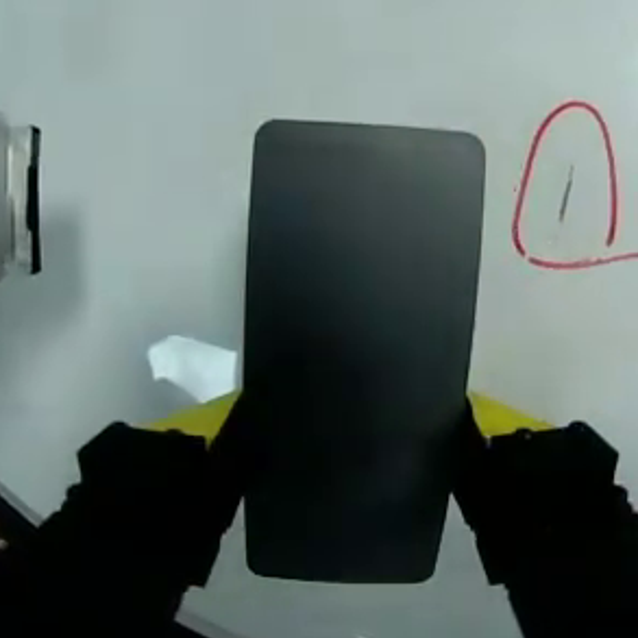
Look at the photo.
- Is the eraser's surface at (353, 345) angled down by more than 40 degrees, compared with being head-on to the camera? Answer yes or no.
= No.
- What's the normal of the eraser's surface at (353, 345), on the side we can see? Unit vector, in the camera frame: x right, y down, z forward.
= (-0.09, 0.22, -0.97)
